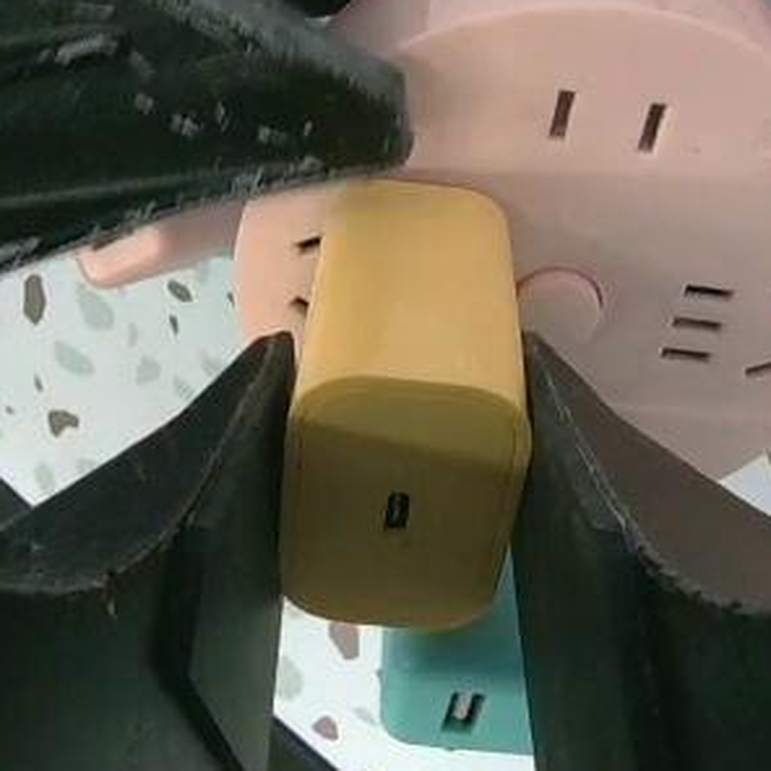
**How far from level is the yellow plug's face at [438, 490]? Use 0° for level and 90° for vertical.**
33°.

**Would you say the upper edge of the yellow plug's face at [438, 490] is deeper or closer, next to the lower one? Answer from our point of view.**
Closer.

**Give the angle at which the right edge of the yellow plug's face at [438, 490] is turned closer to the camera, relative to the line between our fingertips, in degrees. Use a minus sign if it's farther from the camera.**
2

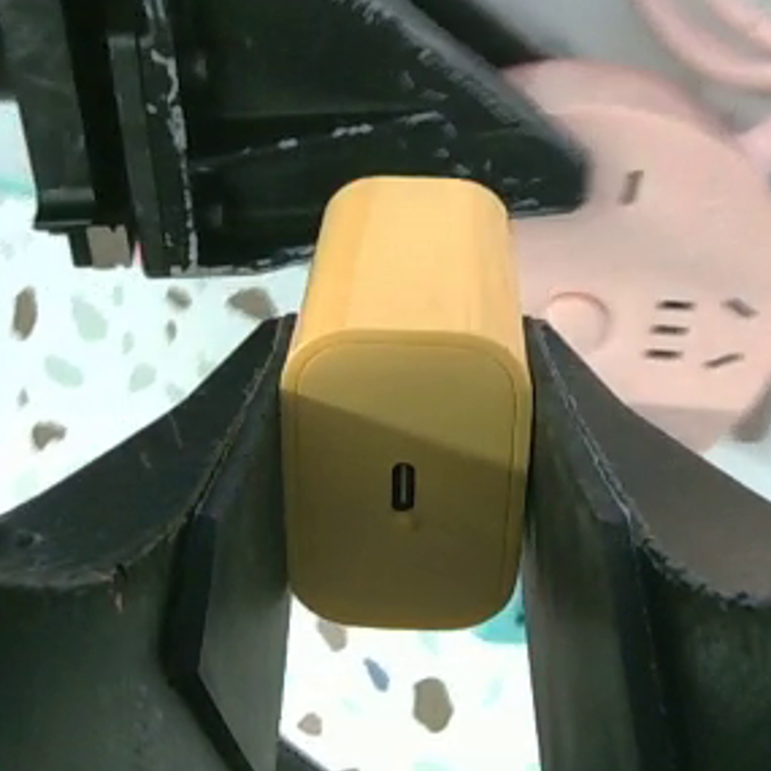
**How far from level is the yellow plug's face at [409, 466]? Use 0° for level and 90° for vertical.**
29°.

